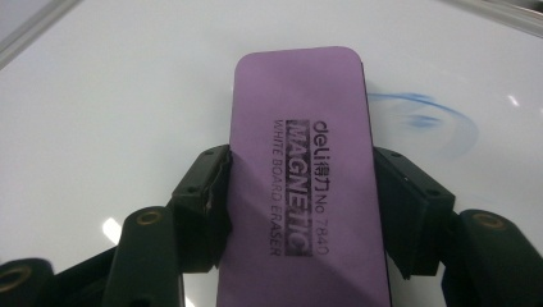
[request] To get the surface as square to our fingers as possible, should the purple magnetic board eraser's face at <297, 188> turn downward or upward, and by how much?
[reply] Turn it 33° downward.
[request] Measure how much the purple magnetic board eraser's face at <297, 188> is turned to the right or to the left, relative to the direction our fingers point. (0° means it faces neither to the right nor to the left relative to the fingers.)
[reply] 9° to the left.
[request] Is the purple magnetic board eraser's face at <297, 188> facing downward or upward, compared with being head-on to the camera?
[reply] Upward.
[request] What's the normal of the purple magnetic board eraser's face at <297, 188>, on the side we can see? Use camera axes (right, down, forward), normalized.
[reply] [-0.13, -0.28, -0.95]
